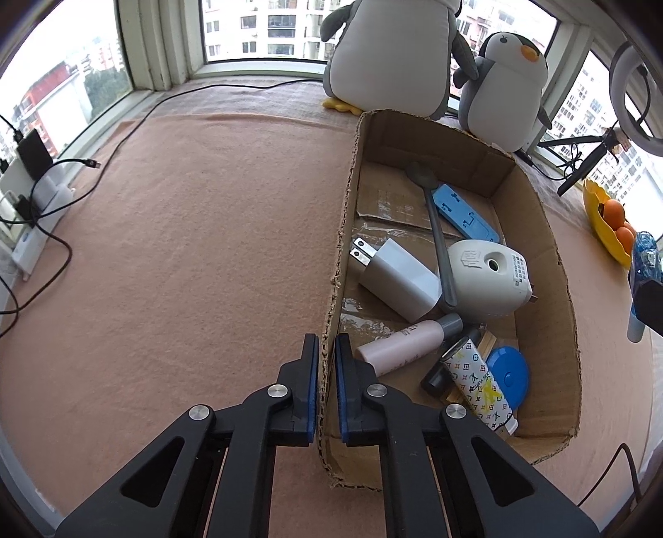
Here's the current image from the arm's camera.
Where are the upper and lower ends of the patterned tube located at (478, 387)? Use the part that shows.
(451, 346) and (503, 428)
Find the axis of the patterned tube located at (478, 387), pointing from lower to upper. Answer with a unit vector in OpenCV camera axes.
x=-0.59, y=-0.78, z=0.21
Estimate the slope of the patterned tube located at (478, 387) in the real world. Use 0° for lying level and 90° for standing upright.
6°
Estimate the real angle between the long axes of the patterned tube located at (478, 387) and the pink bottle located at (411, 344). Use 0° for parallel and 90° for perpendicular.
72°
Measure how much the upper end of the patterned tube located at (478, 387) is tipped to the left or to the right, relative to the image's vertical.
33° left
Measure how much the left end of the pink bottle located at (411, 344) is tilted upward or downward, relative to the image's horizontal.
24° down
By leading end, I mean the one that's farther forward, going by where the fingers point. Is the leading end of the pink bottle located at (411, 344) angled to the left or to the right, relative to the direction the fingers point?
right
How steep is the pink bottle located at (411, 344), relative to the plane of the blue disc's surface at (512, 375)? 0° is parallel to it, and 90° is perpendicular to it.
4°
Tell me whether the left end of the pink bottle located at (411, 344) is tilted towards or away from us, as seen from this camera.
towards
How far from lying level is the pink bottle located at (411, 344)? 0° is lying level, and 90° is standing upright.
3°
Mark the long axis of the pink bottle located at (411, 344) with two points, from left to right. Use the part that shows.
(360, 365) and (461, 319)
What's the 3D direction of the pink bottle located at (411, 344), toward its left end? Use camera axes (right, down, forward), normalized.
x=-0.92, y=0.23, z=-0.30
